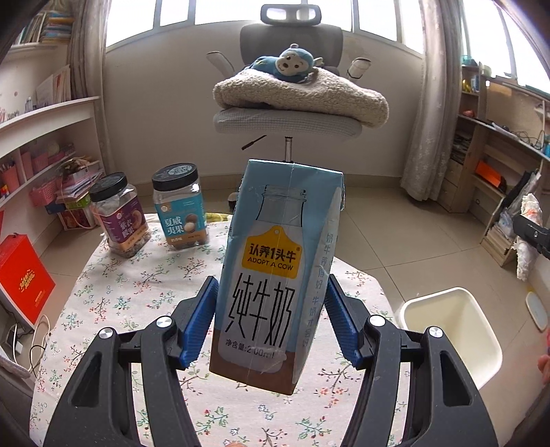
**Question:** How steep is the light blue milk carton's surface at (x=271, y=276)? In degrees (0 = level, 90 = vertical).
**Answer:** 46 degrees

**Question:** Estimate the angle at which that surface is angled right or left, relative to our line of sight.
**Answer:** Left by 8 degrees

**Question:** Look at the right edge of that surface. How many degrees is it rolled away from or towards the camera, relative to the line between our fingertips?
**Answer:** Towards the camera by 9 degrees

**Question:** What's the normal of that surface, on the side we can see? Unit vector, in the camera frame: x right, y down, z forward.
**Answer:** (-0.13, -0.18, -0.98)

